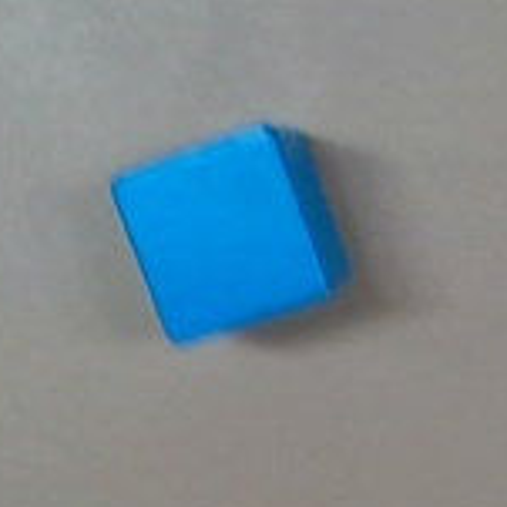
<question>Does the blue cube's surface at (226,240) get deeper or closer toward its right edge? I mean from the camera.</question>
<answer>closer</answer>
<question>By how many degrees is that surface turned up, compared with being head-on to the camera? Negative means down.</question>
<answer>-5</answer>
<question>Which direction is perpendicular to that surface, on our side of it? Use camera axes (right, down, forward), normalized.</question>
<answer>(-0.18, 0.09, -0.98)</answer>
